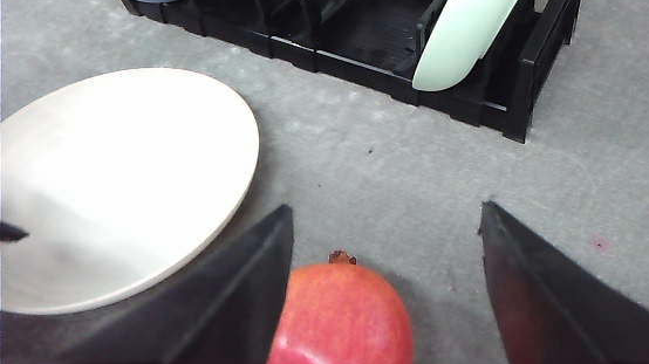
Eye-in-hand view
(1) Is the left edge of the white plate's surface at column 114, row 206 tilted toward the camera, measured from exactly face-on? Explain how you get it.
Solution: Normal (right, down, forward): (-0.21, -0.53, -0.82)
Result: no
